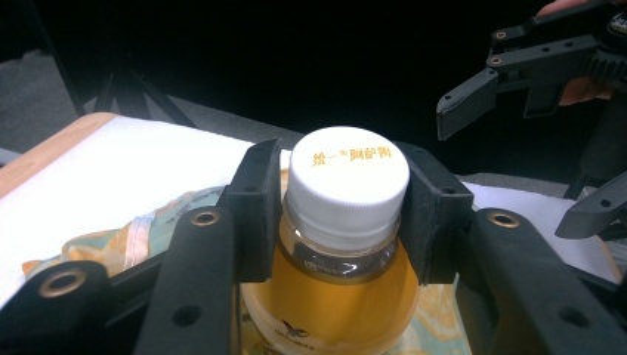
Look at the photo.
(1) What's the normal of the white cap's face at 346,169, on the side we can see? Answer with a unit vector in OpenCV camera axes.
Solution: [0.11, -0.65, -0.75]
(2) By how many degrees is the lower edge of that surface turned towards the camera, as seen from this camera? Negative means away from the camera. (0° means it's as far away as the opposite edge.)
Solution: 43
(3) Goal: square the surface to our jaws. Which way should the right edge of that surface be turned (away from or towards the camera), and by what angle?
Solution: turn it 6° towards the camera
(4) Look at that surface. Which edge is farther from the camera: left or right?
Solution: right
